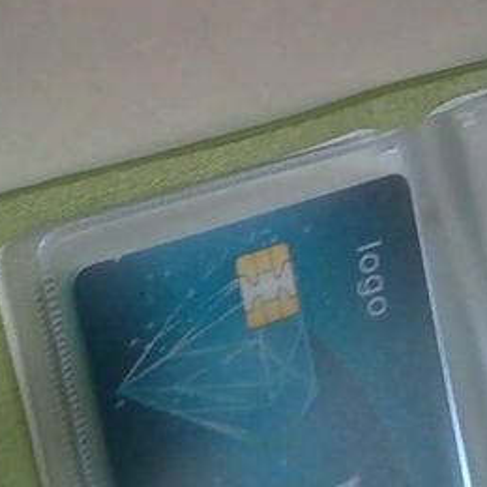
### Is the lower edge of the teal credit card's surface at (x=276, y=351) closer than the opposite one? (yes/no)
No

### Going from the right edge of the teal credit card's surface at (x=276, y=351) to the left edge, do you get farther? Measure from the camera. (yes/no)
No

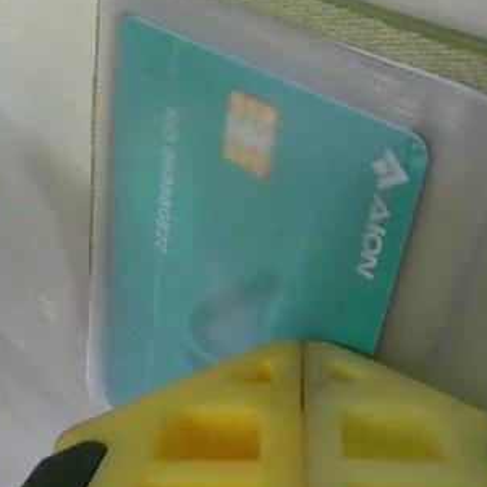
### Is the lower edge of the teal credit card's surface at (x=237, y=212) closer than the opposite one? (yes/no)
No

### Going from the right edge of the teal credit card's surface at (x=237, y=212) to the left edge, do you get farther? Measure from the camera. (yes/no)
Yes

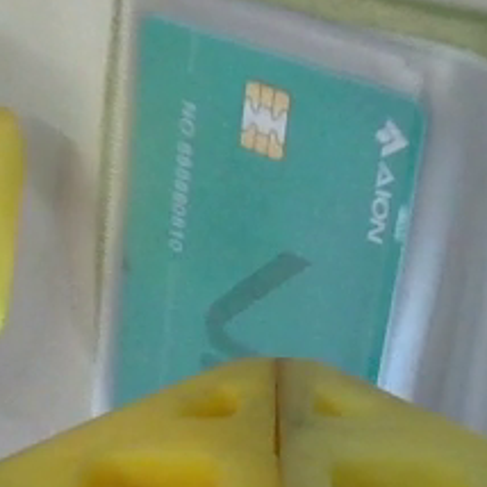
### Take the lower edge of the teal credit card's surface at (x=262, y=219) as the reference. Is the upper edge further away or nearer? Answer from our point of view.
Nearer

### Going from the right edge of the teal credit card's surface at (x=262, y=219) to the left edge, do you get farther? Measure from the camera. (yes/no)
Yes

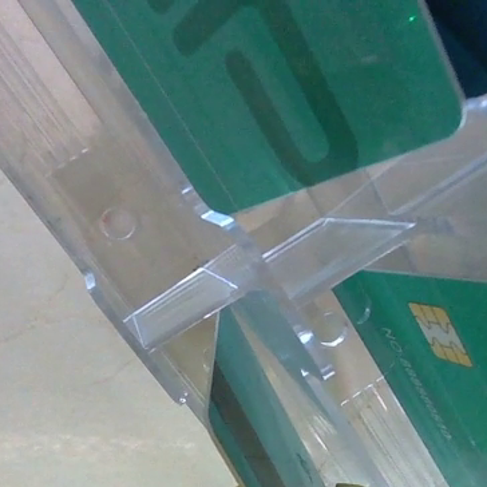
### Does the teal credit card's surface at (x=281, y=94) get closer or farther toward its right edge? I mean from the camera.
Closer

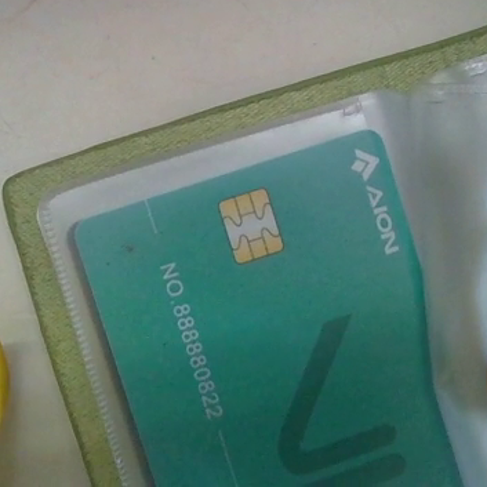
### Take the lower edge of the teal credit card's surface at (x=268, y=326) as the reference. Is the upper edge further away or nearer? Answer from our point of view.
Nearer

